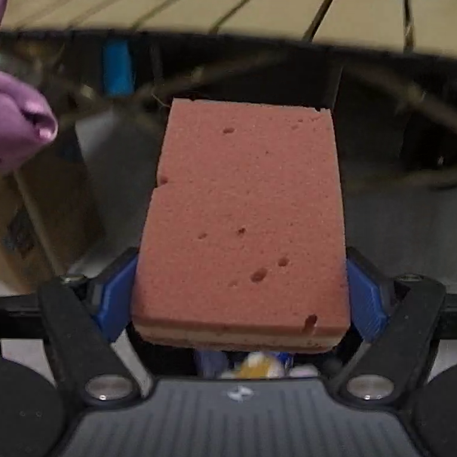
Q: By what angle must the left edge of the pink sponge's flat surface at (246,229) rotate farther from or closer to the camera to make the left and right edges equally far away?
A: Turn it farther from the camera by 2 degrees.
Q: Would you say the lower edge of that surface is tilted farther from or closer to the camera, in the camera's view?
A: Closer to the camera.
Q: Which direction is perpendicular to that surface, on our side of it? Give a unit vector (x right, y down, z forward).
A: [0.00, -0.52, -0.85]
